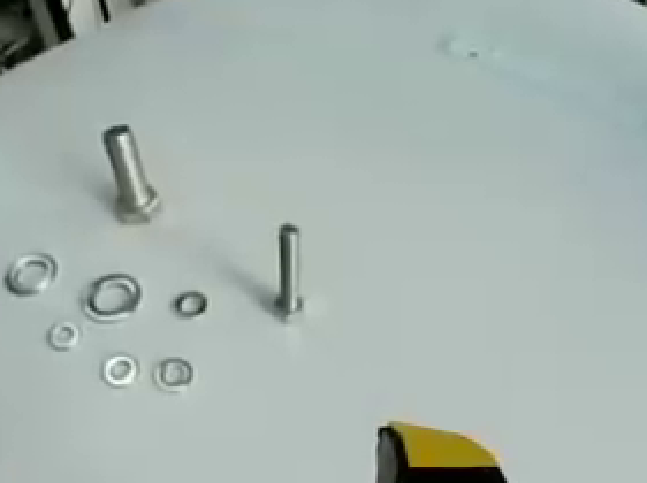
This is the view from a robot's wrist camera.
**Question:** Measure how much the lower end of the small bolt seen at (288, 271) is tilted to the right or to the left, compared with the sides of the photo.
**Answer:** To the left by 1°

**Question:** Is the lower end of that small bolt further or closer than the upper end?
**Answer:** Further

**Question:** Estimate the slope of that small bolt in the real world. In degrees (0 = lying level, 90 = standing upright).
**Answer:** 89°

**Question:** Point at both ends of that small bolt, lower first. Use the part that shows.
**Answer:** (287, 318) and (288, 224)

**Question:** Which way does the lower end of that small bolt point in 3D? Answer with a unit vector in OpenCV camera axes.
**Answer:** (-0.05, 0.71, 0.70)

